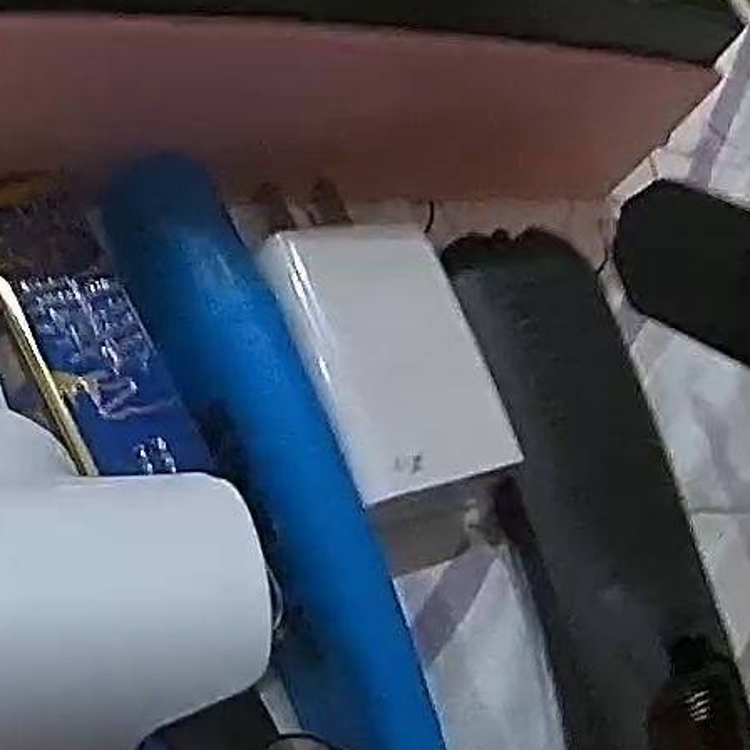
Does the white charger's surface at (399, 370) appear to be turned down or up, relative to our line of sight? Up.
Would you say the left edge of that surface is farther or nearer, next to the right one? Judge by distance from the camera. Nearer.
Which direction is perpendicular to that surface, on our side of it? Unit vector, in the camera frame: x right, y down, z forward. (0.52, -0.43, -0.74)
